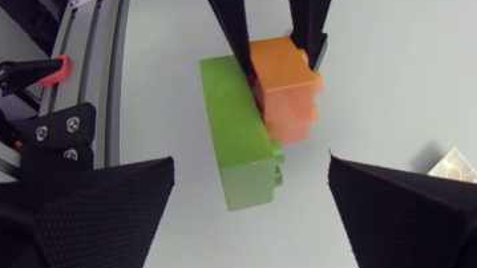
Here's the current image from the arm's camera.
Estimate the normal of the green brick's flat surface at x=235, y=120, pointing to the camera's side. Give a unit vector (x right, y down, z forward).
[-0.07, -0.56, -0.83]

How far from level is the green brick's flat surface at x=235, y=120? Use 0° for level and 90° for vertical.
14°

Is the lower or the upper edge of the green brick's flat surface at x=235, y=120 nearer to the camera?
lower

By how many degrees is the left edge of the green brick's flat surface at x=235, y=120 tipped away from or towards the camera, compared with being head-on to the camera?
away by 5°

